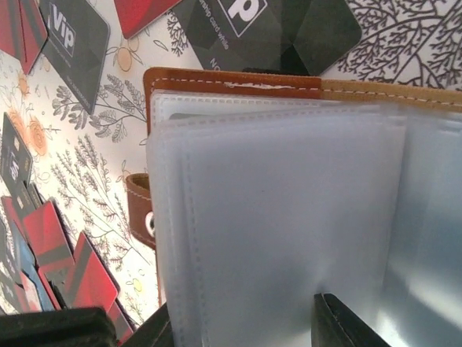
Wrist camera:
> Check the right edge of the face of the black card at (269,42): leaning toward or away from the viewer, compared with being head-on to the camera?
Toward the viewer
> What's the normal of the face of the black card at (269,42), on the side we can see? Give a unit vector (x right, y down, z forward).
(-0.67, 0.23, -0.71)
